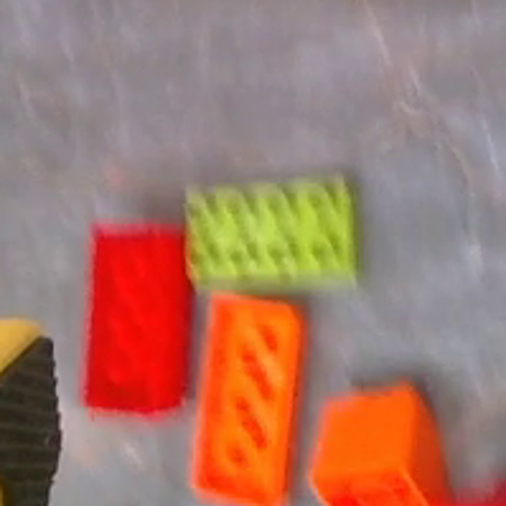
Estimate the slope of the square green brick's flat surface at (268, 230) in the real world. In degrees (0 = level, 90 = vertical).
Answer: 4 degrees
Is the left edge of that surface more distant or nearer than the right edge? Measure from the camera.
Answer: More distant
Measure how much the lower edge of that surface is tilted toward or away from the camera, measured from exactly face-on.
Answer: 6 degrees toward
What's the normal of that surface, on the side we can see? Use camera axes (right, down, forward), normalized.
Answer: x=-0.50, y=-0.07, z=-0.87
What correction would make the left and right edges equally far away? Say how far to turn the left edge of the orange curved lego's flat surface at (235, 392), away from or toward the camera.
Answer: Turn it 25 degrees toward the camera
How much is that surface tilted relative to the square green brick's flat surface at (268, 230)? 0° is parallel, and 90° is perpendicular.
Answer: 6 degrees
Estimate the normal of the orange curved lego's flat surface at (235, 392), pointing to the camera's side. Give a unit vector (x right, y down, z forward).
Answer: x=-0.41, y=-0.04, z=-0.91
